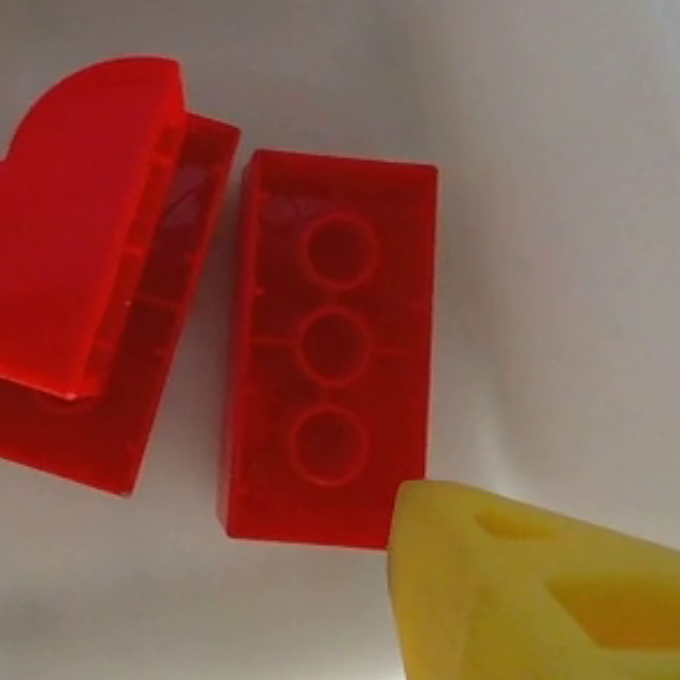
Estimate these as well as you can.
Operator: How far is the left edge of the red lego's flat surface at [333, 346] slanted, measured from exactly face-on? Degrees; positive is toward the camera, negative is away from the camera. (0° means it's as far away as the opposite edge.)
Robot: 9
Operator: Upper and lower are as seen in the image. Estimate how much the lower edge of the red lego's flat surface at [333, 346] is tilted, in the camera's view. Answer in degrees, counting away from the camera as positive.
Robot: 1
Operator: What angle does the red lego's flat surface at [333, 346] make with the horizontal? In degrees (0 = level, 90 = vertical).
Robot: 3 degrees.
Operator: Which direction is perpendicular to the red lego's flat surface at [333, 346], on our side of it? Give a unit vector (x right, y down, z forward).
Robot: [0.17, 0.01, -0.99]
